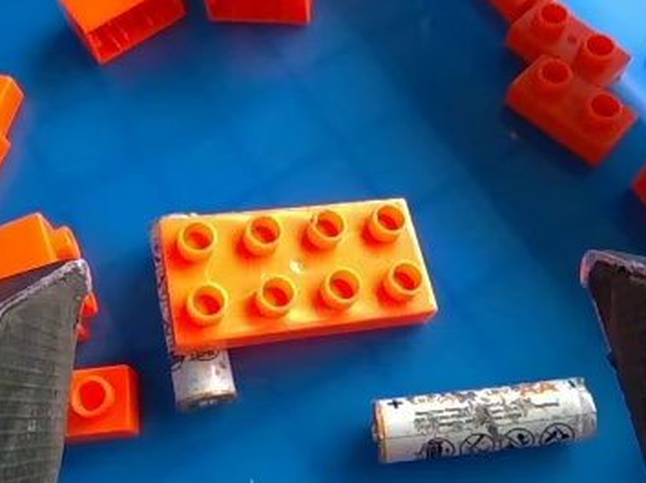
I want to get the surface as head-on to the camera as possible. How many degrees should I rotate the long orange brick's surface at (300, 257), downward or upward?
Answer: Turn it down by 21°
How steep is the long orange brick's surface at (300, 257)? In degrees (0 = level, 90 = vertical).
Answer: 12°
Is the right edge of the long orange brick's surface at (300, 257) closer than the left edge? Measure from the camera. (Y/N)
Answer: N
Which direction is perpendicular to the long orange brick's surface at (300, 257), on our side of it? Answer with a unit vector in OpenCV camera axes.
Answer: x=0.22, y=-0.37, z=-0.90
